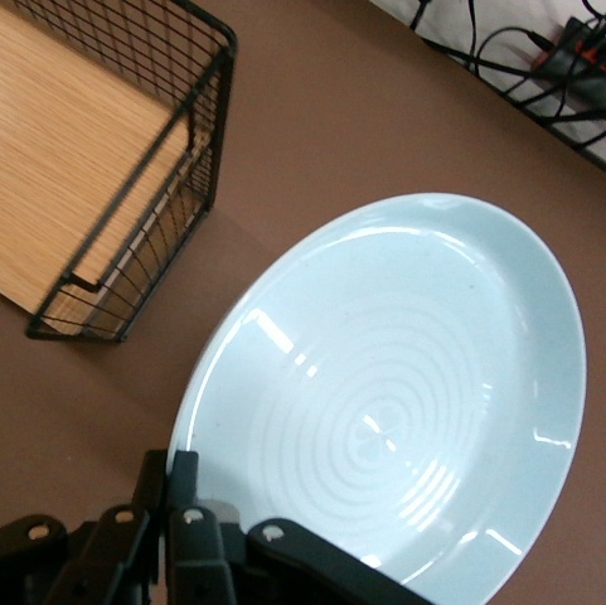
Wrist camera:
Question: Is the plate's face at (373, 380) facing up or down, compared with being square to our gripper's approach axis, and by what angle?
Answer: 6° down

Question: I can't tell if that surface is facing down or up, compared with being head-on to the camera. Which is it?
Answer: down

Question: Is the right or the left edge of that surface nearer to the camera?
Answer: left

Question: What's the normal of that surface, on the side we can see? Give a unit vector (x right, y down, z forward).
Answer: x=0.50, y=0.20, z=-0.84

